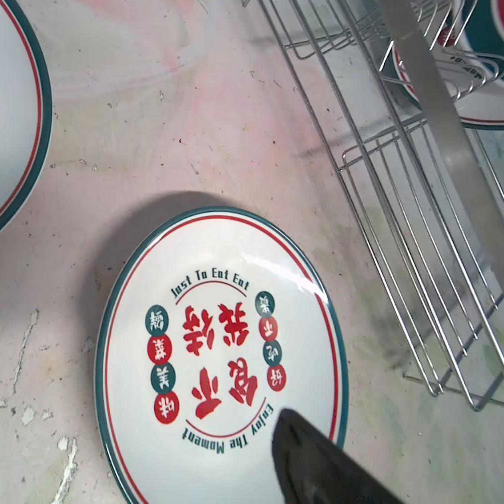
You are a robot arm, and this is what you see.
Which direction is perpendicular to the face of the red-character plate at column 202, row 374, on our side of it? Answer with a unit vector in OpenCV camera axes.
[0.69, -0.11, -0.71]
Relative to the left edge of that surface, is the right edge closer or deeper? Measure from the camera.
deeper
